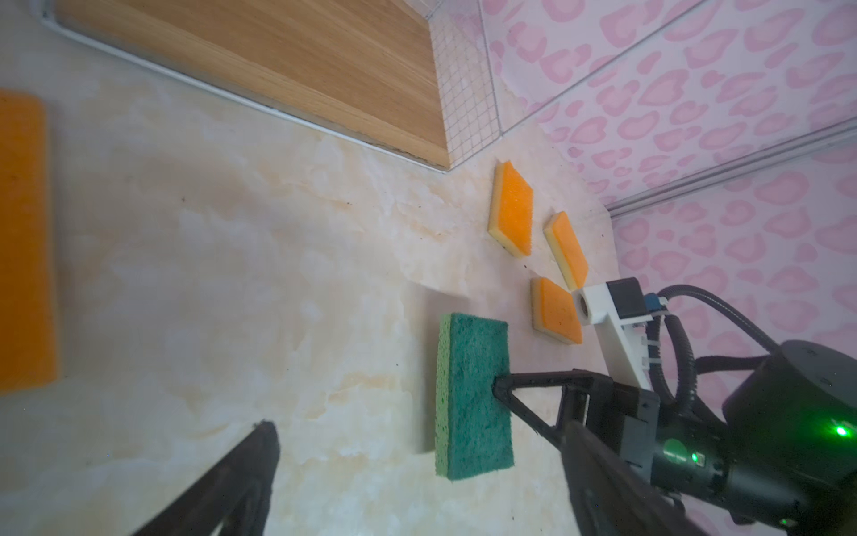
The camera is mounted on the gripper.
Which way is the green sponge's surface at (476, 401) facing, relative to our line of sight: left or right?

right

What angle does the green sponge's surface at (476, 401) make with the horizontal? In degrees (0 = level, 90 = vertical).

5 degrees

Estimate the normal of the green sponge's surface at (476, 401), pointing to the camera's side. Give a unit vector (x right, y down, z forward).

x=0.63, y=-0.19, z=-0.75

